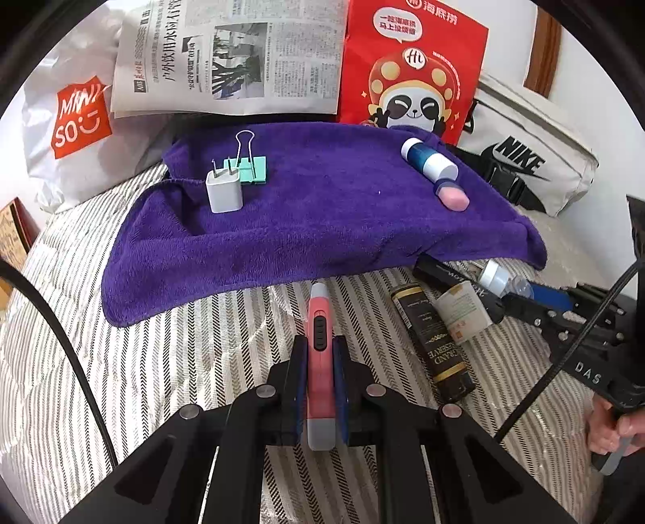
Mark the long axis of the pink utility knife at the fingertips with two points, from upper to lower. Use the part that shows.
(319, 282) and (322, 450)
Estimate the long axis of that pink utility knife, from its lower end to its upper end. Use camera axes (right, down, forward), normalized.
(-0.02, -0.78, 0.62)
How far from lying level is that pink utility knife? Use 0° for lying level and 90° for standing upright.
2°
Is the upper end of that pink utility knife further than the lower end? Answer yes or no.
yes
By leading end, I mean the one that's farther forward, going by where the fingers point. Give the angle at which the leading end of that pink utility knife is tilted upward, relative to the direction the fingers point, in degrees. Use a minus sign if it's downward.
40
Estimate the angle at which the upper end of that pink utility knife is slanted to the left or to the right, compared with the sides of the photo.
1° to the left
